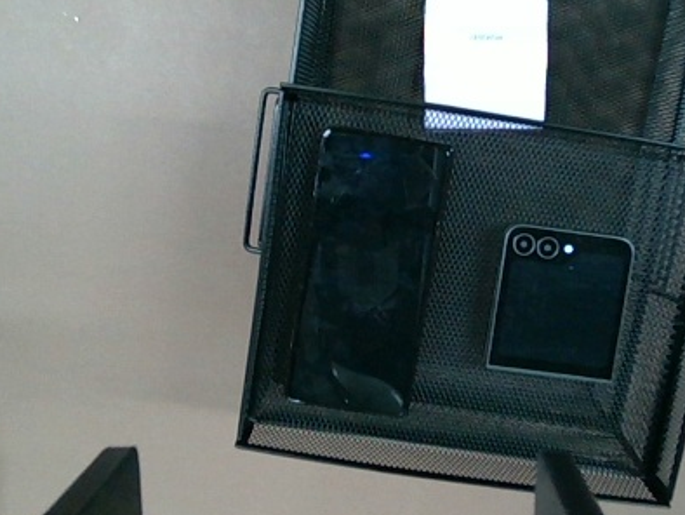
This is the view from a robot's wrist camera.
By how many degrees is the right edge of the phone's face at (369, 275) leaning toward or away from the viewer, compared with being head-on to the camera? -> 2° toward the viewer
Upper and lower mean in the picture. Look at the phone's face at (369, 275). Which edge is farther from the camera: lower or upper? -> The lower edge
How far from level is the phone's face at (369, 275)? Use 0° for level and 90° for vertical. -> 1°
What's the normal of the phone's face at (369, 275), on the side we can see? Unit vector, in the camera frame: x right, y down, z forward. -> x=-0.08, y=0.19, z=-0.98
